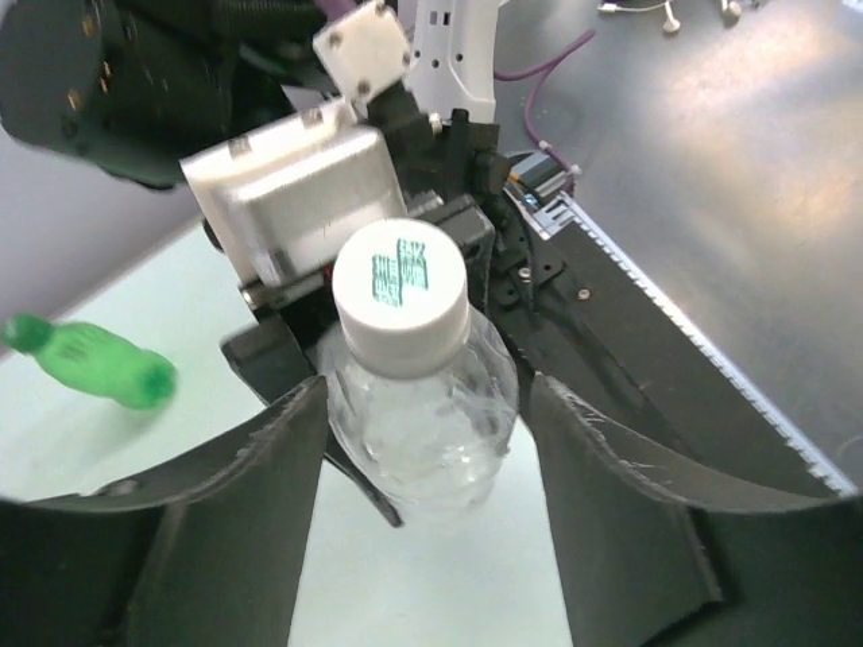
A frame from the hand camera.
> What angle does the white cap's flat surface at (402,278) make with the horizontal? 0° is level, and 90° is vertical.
16°.
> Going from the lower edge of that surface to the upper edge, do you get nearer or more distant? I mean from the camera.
More distant.
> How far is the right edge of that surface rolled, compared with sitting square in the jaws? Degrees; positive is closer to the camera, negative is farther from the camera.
0
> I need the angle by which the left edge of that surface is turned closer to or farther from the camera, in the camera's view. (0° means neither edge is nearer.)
4° farther.
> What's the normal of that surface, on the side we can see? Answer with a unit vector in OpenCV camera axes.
[-0.01, -0.40, -0.91]
